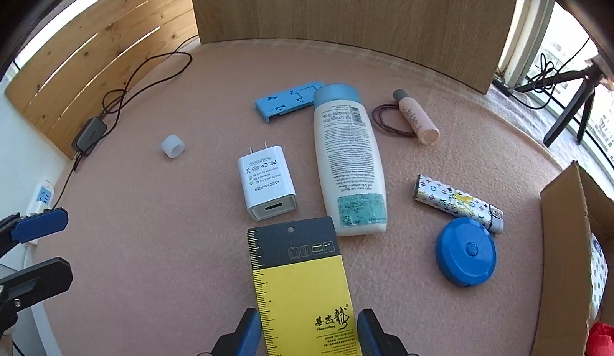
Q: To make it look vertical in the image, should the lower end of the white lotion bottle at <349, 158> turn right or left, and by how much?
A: Turn it 10° left.
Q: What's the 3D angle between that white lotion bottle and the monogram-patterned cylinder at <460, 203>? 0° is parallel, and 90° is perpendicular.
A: 67°.
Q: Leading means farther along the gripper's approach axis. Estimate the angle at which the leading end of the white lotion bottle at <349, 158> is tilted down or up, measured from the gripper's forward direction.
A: 62° up.
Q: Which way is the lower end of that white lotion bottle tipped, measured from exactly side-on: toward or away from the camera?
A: Toward.
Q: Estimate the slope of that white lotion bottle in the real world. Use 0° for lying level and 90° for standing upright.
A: 4°.
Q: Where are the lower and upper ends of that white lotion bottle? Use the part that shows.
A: <360, 235> and <333, 83>
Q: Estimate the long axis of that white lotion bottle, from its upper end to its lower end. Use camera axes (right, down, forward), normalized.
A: x=0.06, y=0.85, z=-0.53
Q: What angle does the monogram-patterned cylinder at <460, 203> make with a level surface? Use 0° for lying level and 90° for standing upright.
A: 0°.
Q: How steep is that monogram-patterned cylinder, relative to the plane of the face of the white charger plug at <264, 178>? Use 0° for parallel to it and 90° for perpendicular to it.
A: 1°.
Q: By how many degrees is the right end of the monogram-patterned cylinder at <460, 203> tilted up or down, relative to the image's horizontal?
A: 23° down.
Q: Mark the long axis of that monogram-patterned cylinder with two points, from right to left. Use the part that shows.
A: <504, 224> and <415, 186>
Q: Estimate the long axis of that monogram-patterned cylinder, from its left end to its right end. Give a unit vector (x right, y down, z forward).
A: x=0.94, y=0.23, z=-0.27
